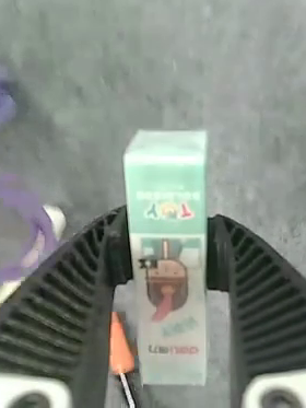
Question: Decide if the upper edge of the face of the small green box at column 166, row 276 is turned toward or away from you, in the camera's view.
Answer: Toward.

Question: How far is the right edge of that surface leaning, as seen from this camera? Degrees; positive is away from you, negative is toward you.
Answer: -7

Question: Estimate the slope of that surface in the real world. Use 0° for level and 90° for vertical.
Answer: 27°.

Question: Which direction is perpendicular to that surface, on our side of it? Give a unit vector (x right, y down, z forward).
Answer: [-0.13, 0.39, -0.91]

